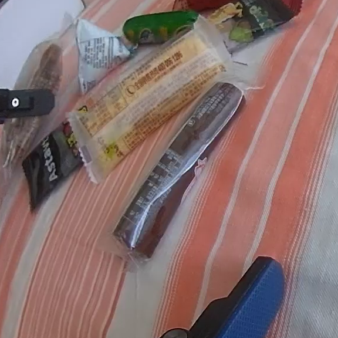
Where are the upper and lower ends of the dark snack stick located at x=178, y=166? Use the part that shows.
x=233, y=84 and x=131, y=252
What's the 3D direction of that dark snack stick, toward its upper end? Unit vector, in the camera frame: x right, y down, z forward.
[0.54, -0.80, 0.27]
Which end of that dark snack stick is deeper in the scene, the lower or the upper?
Upper.
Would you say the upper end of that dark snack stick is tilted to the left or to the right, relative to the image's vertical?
Right.
